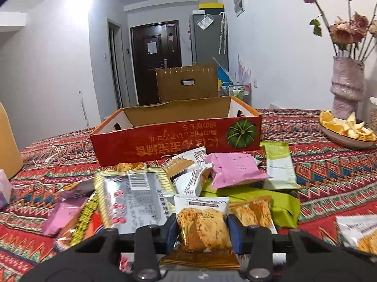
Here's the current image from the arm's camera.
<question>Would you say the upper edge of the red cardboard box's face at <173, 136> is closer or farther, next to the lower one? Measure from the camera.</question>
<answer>closer</answer>
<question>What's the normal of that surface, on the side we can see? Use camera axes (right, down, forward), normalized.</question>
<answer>(0.05, 0.40, -0.92)</answer>
